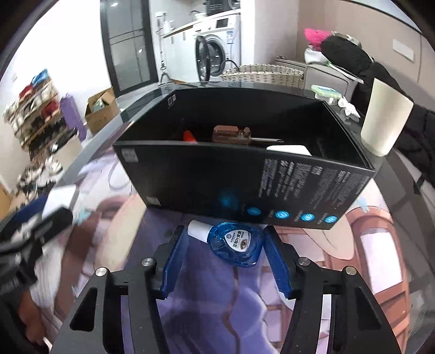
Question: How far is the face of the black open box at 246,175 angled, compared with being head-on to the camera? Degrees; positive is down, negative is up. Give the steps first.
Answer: Normal (right, down, forward): [-0.21, 0.69, -0.69]
Result: 44

